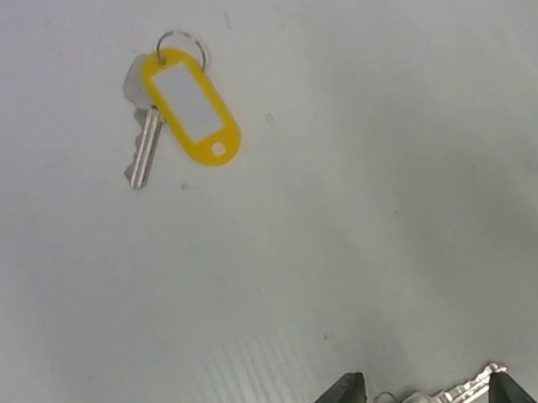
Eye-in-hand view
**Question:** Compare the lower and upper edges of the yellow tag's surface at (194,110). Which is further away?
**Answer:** The upper edge.

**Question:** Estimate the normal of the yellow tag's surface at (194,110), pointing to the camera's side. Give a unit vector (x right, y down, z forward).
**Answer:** x=-0.14, y=-0.26, z=-0.96

